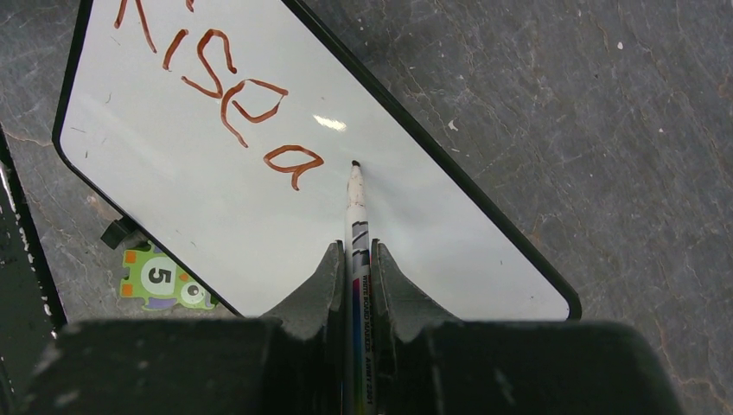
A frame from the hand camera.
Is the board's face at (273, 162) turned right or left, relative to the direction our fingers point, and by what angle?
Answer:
21 degrees left
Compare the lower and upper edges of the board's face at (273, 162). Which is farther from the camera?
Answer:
the lower edge
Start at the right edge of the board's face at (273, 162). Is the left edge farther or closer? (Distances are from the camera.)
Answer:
farther
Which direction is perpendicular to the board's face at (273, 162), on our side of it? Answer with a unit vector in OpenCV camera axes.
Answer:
[-0.33, 0.49, -0.80]
